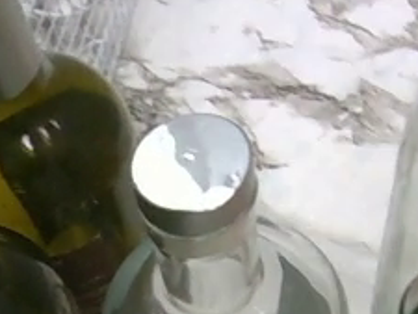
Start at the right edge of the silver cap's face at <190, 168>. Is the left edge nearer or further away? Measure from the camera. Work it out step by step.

Normal (right, down, forward): x=-0.11, y=-0.56, z=-0.82
Result: Further away

